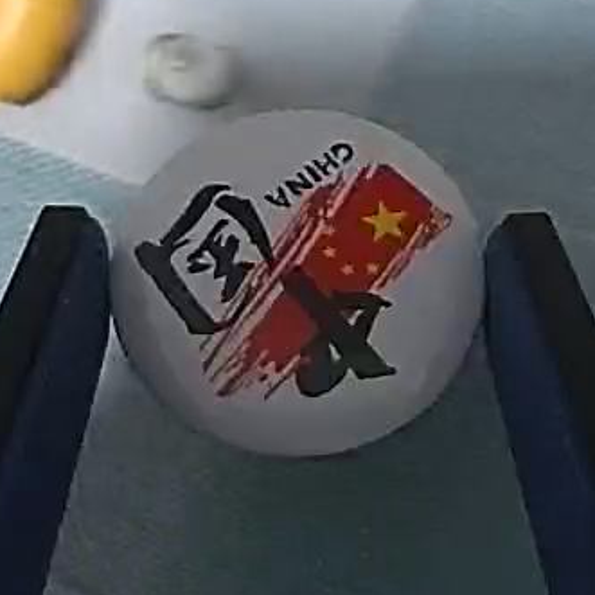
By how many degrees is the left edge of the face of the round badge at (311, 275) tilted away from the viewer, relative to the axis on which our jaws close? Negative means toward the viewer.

4

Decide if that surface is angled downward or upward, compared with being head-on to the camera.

Upward

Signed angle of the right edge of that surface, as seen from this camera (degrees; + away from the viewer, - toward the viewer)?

-3

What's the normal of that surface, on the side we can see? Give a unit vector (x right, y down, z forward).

(-0.07, -0.30, -0.95)

